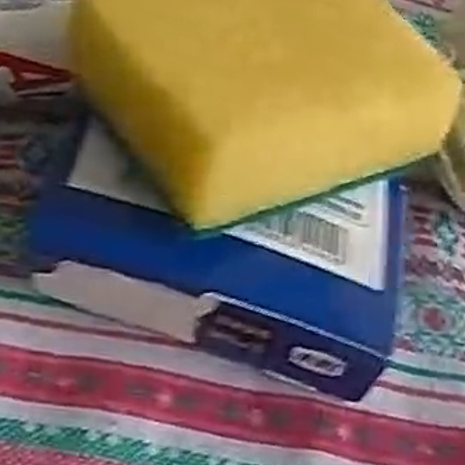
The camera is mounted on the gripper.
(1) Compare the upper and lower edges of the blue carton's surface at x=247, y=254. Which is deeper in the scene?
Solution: The upper edge
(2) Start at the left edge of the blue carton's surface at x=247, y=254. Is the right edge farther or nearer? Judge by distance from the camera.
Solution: Farther
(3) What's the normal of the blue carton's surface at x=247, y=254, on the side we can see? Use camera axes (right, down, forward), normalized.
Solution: [0.24, -0.56, -0.79]
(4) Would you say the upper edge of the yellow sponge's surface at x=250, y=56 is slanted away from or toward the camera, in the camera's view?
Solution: Away from the camera
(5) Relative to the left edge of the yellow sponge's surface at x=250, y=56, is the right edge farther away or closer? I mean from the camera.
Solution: Farther away
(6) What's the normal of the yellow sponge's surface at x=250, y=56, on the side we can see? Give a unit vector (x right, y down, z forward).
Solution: [0.29, -0.60, -0.75]
